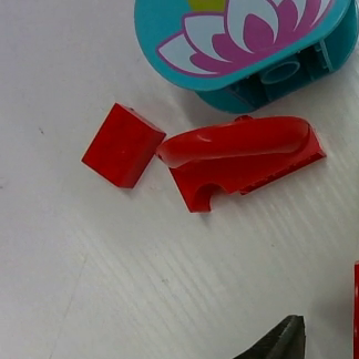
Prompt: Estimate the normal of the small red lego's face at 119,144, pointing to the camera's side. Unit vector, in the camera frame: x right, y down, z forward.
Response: x=-0.36, y=-0.04, z=-0.93

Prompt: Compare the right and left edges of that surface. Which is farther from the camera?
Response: left

